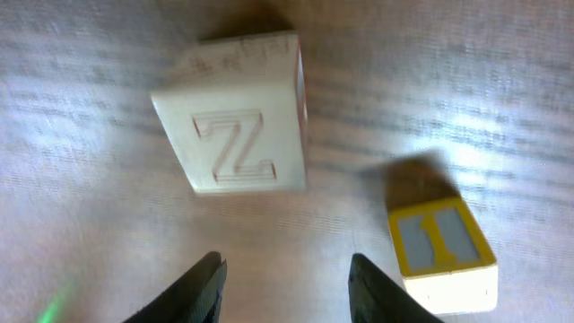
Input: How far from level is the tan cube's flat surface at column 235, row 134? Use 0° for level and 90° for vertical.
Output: 2 degrees
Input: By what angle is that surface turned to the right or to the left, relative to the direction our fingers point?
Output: 2 degrees to the left
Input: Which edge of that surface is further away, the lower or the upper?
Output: the lower edge
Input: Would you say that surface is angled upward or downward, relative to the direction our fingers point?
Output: downward
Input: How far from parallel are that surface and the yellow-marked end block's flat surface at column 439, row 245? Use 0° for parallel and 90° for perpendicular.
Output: 88 degrees
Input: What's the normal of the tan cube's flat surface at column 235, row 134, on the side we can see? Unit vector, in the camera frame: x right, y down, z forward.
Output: x=-0.03, y=0.64, z=-0.77
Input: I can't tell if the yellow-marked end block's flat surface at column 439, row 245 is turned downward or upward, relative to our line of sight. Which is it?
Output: upward
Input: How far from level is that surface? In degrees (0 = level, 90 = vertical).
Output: 89 degrees
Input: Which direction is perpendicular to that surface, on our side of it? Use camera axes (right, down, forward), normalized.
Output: x=-0.38, y=-0.70, z=-0.60
